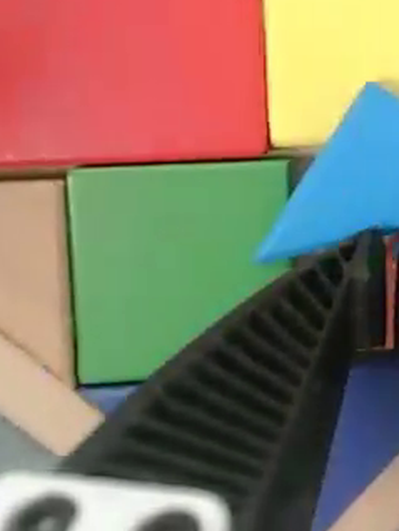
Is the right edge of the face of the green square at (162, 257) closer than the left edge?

yes

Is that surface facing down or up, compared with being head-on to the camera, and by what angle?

down by 14°

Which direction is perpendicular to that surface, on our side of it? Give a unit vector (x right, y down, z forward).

x=-0.17, y=0.25, z=-0.95

